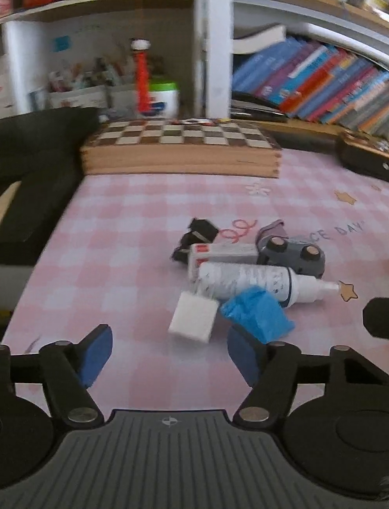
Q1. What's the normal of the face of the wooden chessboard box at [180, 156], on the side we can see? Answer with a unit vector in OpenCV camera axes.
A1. x=0.03, y=0.56, z=-0.83

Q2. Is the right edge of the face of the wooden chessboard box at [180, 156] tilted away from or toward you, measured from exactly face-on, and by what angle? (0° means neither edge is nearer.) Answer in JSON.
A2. {"direction": "none", "degrees": 0}

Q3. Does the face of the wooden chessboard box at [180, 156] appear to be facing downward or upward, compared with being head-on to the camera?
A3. down

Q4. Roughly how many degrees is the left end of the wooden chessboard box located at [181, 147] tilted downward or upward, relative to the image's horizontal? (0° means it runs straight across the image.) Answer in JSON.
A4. {"direction": "up", "degrees": 1}

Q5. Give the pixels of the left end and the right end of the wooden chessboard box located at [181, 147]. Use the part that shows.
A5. [81, 150] and [280, 153]

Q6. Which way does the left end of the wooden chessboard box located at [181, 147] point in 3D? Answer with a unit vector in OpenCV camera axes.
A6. x=-1.00, y=-0.02, z=-0.04

